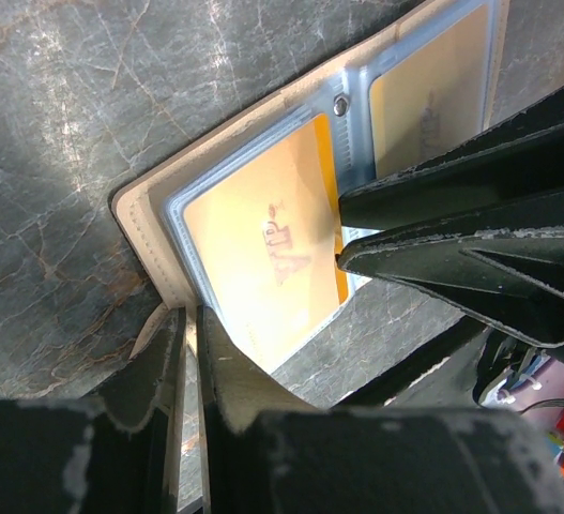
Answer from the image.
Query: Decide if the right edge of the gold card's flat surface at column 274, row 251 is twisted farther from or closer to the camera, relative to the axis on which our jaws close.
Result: Farther
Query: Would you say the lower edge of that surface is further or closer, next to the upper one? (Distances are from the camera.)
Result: Further
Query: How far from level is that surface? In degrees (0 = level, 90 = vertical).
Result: 2 degrees
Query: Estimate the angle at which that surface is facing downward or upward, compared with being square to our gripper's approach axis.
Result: 21 degrees up
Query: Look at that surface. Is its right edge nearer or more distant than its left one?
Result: More distant
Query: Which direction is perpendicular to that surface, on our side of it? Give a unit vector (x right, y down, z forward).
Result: x=0.66, y=0.41, z=-0.63
